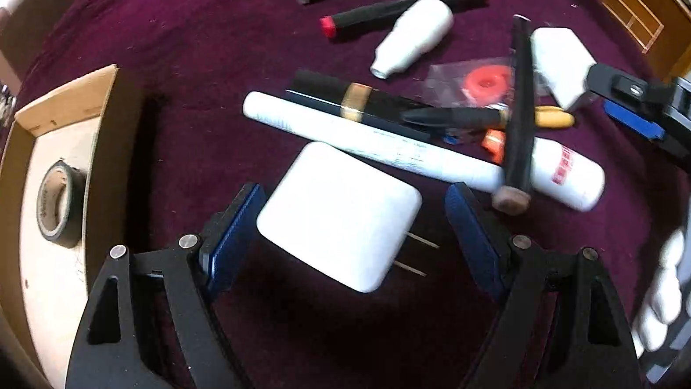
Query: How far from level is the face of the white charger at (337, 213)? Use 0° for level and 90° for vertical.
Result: 2°
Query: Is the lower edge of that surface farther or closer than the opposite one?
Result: Closer
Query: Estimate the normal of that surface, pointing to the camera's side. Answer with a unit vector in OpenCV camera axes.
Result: (0.00, -0.25, -0.97)
